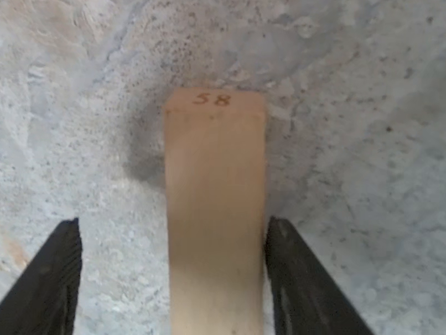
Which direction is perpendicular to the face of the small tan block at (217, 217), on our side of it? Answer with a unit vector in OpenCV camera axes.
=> x=-0.07, y=0.49, z=-0.87
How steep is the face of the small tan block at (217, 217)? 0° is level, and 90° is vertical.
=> 5 deg
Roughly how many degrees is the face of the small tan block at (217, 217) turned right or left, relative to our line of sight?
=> left by 6 deg
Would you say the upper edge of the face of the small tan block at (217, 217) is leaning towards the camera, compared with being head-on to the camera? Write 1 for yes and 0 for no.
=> 1
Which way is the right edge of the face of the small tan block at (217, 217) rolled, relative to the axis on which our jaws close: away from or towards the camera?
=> towards
